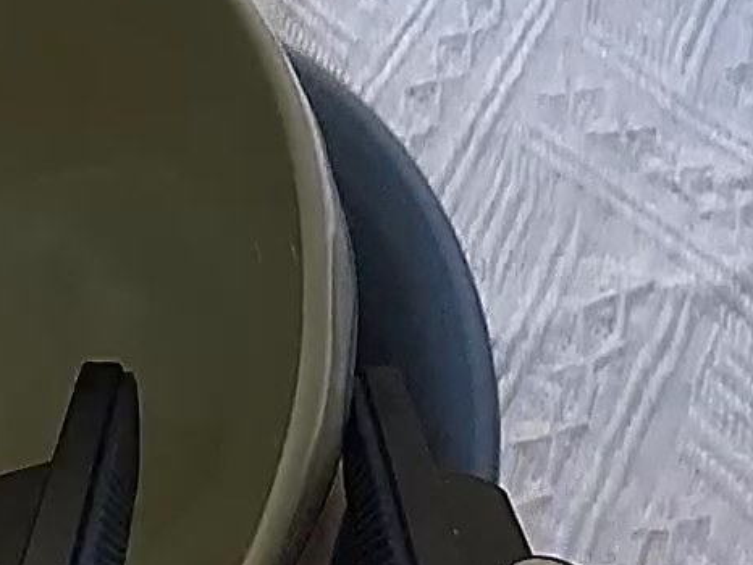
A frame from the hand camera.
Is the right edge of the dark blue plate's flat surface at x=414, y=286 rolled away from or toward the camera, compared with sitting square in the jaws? toward the camera
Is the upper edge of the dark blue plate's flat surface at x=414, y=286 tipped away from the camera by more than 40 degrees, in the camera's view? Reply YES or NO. NO
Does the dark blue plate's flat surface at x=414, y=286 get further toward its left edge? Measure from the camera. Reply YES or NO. YES
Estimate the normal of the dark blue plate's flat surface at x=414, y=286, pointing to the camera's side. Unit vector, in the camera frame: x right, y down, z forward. [-0.31, -0.31, -0.90]
